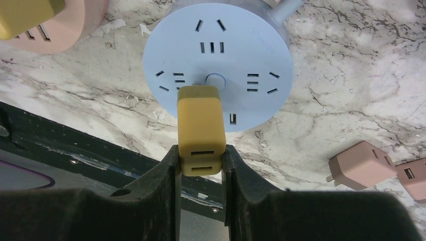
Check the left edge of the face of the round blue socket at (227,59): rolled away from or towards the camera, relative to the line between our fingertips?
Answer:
Away from the camera.
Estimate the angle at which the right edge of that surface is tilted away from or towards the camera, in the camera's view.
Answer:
7 degrees towards the camera.
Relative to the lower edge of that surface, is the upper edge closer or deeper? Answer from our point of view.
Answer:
Closer.
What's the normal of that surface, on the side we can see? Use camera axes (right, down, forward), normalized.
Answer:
[-0.15, 0.71, -0.69]
